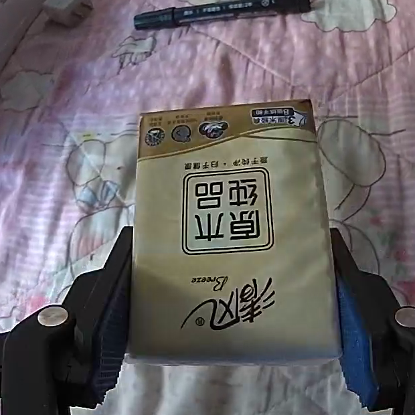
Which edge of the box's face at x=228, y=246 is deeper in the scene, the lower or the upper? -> upper
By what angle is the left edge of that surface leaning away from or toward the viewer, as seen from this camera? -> 6 degrees away
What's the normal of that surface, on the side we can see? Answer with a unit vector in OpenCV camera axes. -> x=-0.14, y=-0.34, z=-0.93
